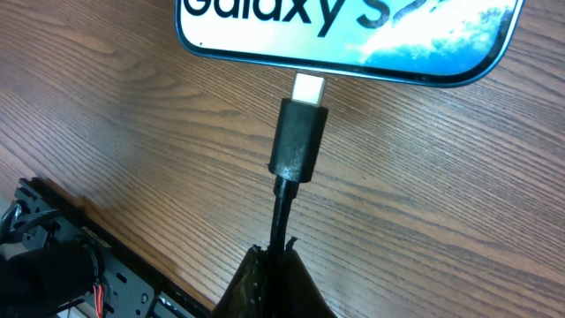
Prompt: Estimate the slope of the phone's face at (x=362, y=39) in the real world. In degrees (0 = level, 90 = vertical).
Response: 12 degrees

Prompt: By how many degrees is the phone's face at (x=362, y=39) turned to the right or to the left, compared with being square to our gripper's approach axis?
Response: 21 degrees left

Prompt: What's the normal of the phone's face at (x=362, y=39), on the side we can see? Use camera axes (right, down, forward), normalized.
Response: [-0.35, 0.22, -0.91]

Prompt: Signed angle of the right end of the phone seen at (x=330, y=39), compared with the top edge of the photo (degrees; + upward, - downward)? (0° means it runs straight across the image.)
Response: -3

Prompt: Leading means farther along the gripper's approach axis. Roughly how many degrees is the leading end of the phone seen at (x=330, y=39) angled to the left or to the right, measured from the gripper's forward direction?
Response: 69 degrees left

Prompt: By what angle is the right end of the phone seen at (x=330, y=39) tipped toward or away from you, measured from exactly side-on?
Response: 16 degrees toward

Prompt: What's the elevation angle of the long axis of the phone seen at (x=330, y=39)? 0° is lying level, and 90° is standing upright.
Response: 1 degree

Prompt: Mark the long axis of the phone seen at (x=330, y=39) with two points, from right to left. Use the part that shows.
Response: (x=507, y=49) and (x=176, y=31)

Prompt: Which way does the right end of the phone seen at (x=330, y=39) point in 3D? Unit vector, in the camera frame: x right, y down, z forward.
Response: [0.93, 0.19, -0.31]

